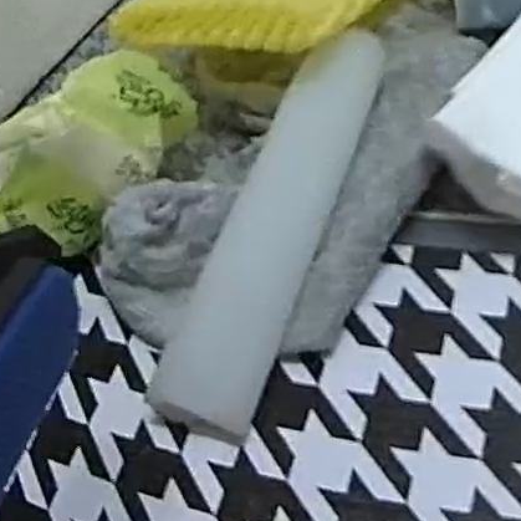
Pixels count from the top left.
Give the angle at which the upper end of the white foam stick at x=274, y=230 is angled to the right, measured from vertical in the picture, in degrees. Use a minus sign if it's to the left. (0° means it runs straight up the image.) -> 22
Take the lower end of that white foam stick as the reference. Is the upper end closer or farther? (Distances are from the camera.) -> Farther.
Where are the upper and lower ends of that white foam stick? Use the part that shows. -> x=357, y=28 and x=193, y=430
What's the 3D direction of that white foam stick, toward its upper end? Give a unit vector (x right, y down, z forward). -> [0.35, -0.86, 0.36]
